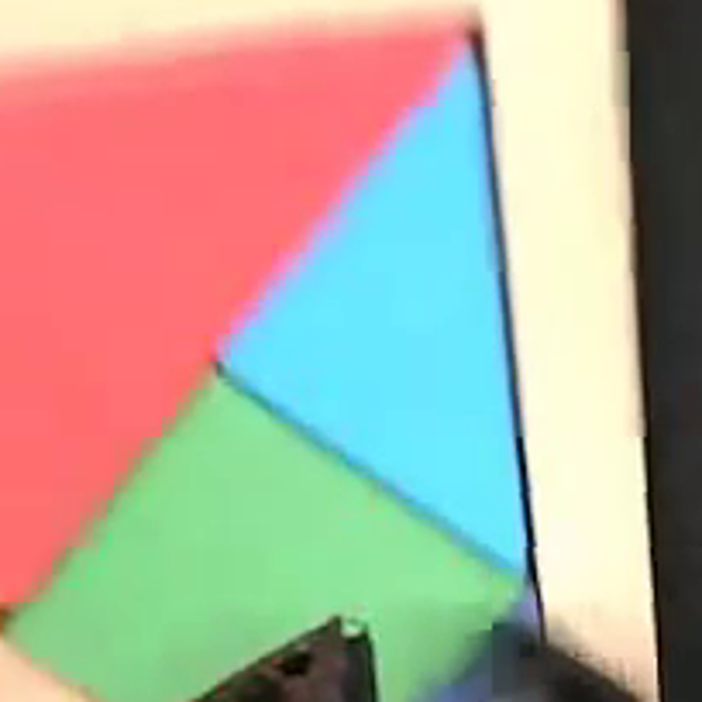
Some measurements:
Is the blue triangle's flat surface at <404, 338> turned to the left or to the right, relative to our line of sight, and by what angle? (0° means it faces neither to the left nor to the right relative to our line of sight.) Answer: To the left by 1 degree
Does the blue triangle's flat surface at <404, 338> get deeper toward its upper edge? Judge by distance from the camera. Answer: No
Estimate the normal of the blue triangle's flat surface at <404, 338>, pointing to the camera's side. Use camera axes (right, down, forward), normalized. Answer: [-0.05, 0.35, -0.94]
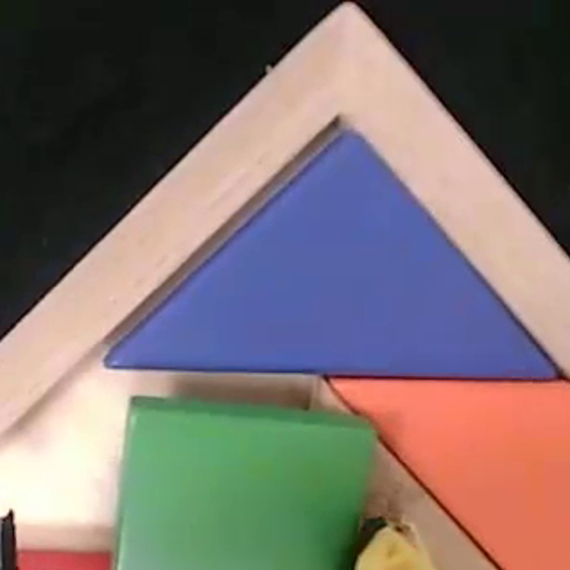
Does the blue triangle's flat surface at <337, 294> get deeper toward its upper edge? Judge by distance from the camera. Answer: No
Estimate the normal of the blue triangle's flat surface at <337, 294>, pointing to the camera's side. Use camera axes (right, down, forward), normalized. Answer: [0.15, 0.18, -0.97]
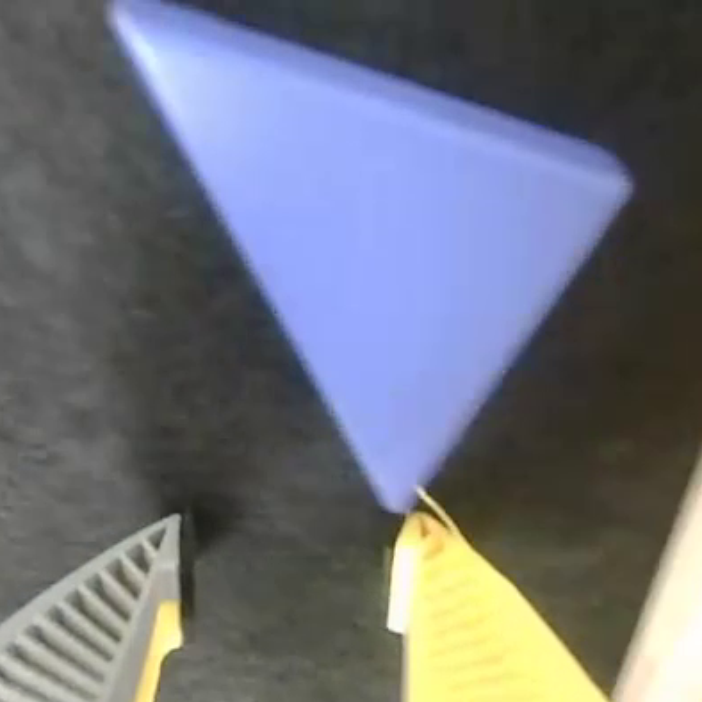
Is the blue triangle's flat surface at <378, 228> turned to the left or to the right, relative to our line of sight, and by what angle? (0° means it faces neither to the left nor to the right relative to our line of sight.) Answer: To the right by 7 degrees
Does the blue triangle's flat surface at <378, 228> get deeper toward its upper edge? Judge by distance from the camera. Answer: No
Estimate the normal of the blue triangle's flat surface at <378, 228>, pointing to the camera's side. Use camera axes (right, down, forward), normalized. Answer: [0.08, 0.59, -0.81]
